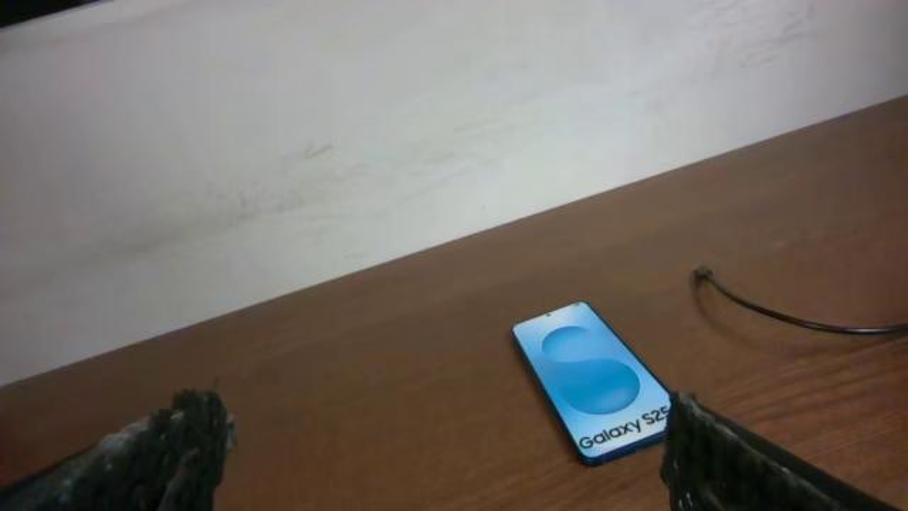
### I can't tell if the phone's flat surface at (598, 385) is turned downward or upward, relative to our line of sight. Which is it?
Up.

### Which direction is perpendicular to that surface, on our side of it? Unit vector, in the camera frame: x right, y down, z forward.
x=-0.27, y=-0.86, z=-0.44

